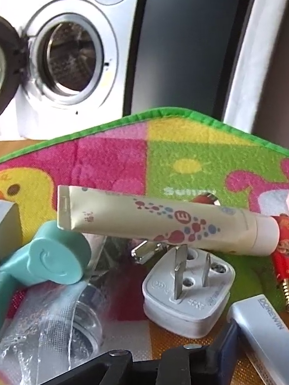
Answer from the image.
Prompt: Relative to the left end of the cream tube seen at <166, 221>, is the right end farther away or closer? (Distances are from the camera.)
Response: Farther away

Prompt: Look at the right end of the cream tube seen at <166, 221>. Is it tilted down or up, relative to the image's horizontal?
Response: Down

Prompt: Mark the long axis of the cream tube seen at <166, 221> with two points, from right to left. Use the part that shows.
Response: <278, 238> and <55, 205>

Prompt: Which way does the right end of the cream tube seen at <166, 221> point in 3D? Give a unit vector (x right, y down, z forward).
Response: x=0.95, y=0.17, z=0.27

